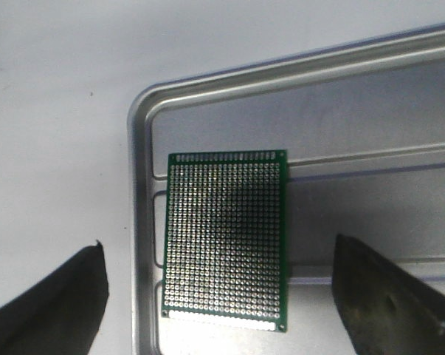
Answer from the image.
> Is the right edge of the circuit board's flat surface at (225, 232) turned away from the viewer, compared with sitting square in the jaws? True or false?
false
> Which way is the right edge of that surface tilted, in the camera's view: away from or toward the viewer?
toward the viewer
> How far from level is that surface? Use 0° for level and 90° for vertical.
0 deg
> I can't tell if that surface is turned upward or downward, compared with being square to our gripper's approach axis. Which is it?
upward
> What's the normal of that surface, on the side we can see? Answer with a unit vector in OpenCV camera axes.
x=-0.30, y=-0.12, z=-0.95
